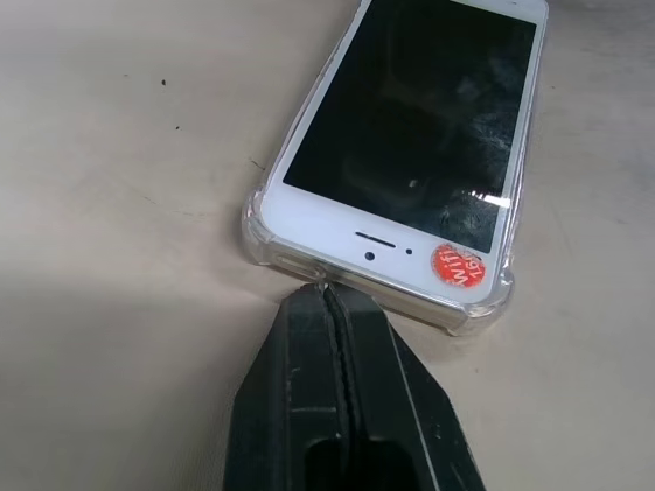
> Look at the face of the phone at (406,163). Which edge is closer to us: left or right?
The left edge.
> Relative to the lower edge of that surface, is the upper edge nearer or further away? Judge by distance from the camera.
Further away.
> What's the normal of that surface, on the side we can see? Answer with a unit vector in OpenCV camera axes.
(0.18, -0.50, -0.85)
